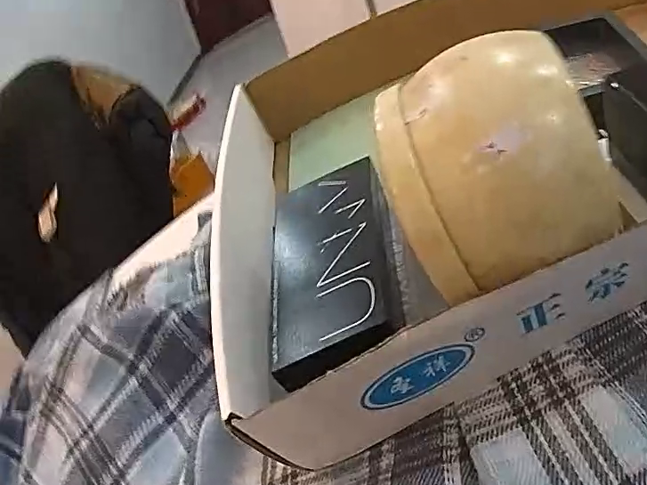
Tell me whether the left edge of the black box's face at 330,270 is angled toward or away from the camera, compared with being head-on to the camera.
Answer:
Away from the camera
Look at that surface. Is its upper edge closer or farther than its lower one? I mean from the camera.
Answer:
Farther
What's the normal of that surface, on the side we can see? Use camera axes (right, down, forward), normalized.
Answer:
(-0.45, -0.66, -0.60)
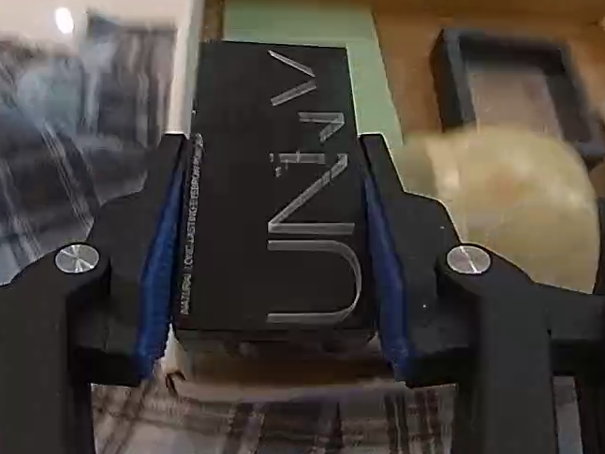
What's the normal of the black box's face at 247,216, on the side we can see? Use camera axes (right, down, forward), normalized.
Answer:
(0.12, -0.38, -0.92)
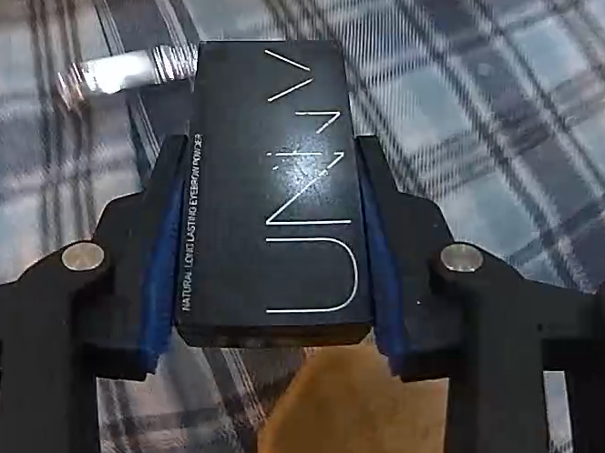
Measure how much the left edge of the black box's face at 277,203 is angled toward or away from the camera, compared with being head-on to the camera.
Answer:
0°
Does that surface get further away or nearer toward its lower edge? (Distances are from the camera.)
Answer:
Nearer
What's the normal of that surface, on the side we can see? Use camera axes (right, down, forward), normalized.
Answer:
(0.03, -0.44, -0.90)
